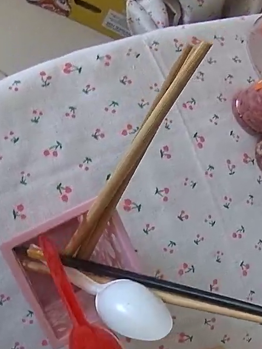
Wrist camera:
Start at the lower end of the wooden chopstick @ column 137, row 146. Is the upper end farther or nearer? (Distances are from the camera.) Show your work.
Ends: upper column 205, row 40; lower column 72, row 257
Axis, lower to upper (right, down, forward): [0.41, -0.66, -0.63]
Result: Nearer.
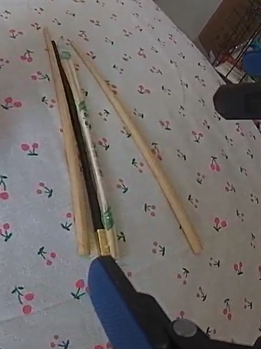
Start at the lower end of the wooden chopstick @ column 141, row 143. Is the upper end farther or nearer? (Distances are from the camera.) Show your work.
Ends: upper column 71, row 41; lower column 199, row 253
Axis, lower to upper (right, down, forward): [-0.48, -0.84, 0.23]
Result: Farther.
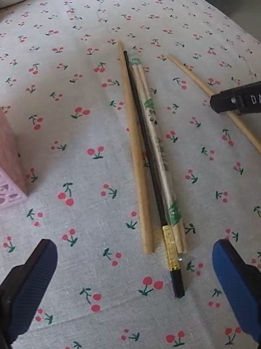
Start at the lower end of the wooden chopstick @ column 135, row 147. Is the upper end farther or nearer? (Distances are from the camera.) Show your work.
Ends: upper column 120, row 41; lower column 150, row 253
Axis, lower to upper (right, down, forward): [-0.11, -0.90, 0.42]
Result: Farther.
